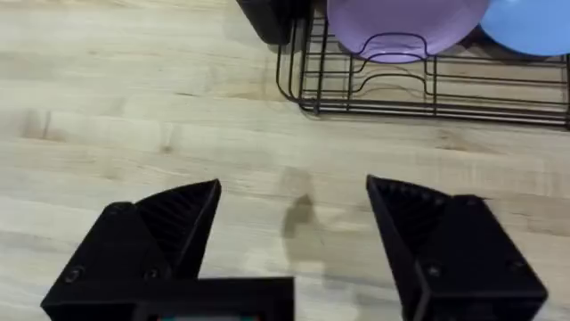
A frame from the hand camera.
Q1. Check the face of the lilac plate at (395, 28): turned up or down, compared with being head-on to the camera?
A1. down

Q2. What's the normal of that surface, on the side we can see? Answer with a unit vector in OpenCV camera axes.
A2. (-0.14, 0.75, -0.64)

